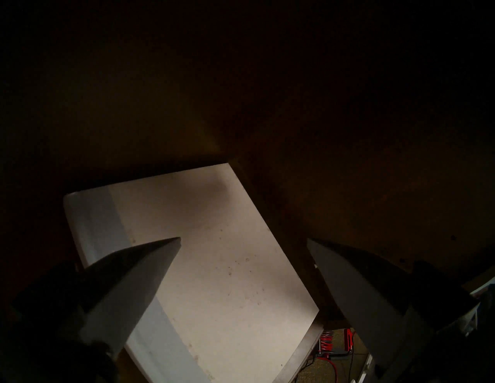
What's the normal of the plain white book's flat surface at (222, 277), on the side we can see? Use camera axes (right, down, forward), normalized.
[0.58, -0.49, -0.65]
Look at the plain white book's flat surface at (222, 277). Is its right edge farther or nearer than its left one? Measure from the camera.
Farther
